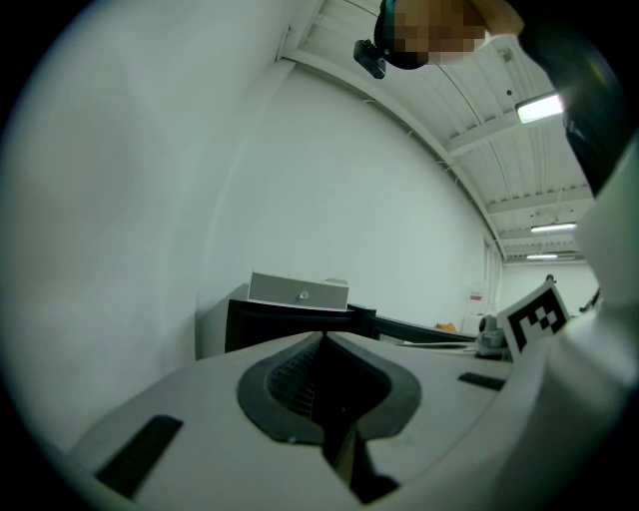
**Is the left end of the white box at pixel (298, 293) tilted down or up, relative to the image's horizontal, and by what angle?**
Up by 7 deg

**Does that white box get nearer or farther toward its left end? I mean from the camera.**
Nearer

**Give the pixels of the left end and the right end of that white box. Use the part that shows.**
(248, 285) and (347, 298)

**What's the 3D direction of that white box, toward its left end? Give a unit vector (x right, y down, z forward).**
(-0.93, -0.19, -0.30)

